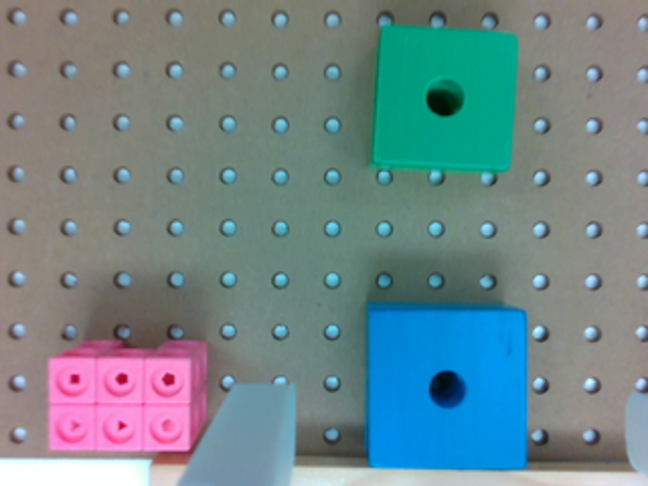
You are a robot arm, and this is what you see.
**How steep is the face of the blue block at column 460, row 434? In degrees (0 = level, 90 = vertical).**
2 degrees

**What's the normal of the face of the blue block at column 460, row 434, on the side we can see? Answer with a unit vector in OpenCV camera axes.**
[0.02, 0.04, -1.00]

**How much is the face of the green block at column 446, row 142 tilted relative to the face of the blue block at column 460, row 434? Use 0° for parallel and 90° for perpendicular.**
2 degrees

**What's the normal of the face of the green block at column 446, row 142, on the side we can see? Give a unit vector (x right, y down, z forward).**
[0.01, 0.01, -1.00]

